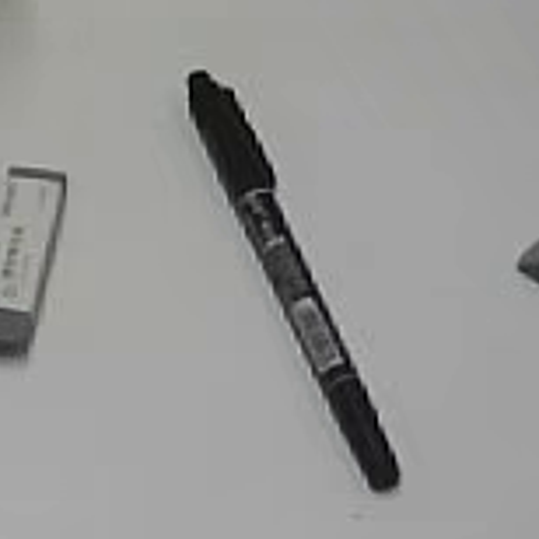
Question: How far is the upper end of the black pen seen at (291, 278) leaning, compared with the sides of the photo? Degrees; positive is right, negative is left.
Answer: -25

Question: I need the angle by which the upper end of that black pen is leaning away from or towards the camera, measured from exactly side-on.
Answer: 35° away from the camera.

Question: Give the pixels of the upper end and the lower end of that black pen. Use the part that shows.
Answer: (197, 72) and (388, 489)

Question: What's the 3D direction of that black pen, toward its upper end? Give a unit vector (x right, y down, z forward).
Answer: (-0.33, -0.75, 0.57)

